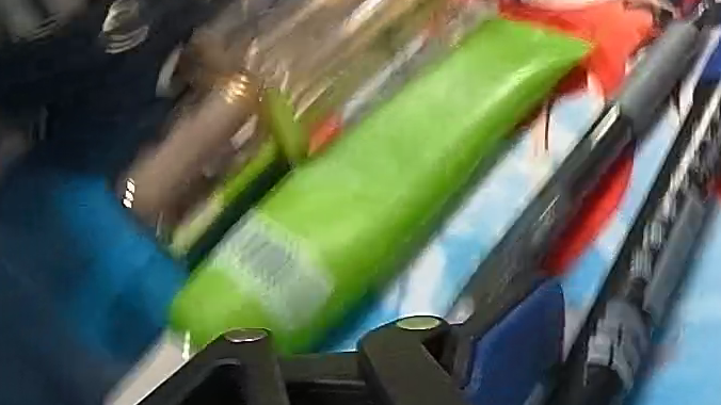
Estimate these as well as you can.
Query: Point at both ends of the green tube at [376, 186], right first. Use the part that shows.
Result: [563, 14] and [202, 365]
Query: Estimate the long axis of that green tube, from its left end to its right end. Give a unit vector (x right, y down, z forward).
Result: (0.66, -0.62, 0.43)
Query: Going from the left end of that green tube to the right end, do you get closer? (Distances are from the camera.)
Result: no
